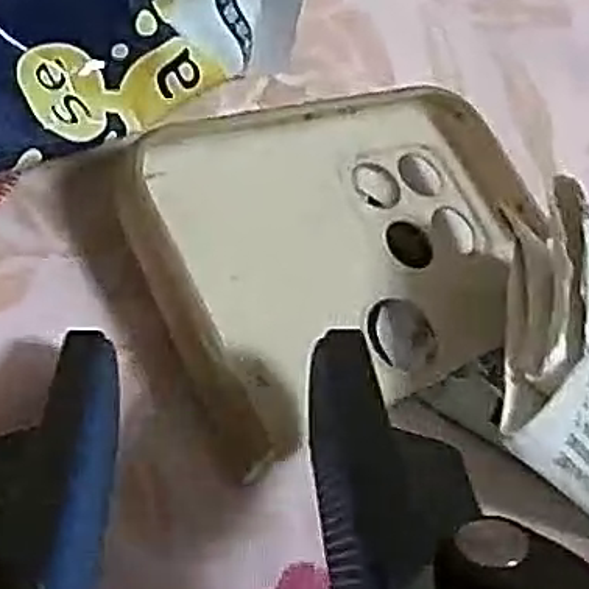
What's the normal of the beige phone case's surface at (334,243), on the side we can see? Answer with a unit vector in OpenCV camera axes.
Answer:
x=0.41, y=-0.48, z=-0.77
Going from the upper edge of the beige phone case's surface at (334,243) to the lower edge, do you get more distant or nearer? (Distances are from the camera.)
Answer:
Nearer
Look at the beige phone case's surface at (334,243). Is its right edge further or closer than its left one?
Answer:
Further
